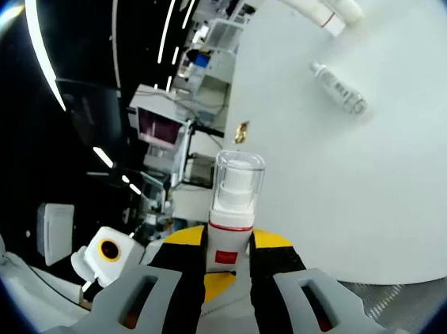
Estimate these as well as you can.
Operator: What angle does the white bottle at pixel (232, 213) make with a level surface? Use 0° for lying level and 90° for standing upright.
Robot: 10 degrees.
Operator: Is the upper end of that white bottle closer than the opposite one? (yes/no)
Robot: Yes.
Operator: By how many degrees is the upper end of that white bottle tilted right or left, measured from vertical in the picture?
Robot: 10 degrees right.
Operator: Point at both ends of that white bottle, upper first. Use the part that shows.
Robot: (241, 152) and (221, 274)
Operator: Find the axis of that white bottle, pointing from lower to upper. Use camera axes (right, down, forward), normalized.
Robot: x=0.13, y=-0.96, z=-0.24
